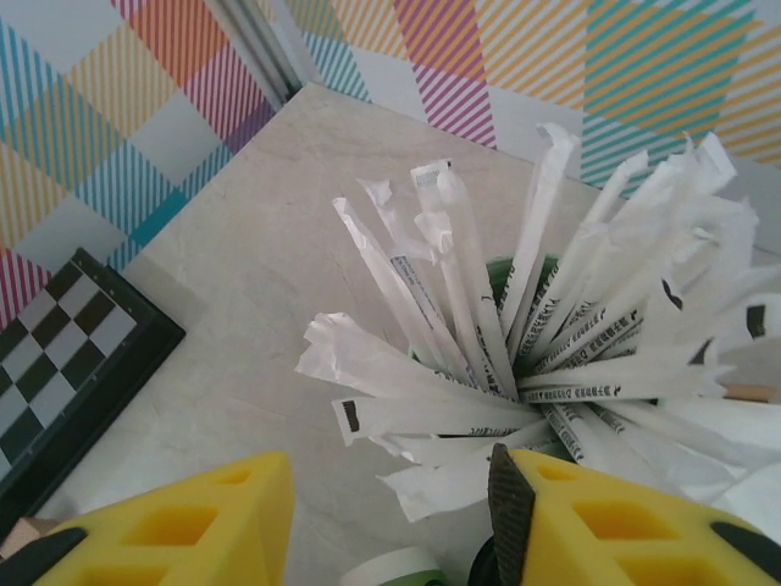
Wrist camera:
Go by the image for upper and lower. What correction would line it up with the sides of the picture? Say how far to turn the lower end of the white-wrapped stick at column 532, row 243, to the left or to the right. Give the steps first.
Ends: lower column 504, row 354; upper column 561, row 125
Result: turn it right by 14 degrees
